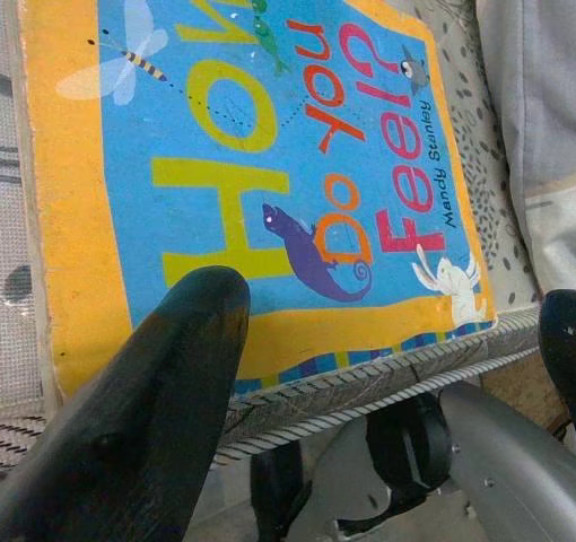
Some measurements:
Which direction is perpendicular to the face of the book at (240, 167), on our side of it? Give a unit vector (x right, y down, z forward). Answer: [0.55, -0.19, -0.81]
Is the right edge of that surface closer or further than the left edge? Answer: further
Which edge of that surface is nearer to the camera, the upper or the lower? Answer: lower
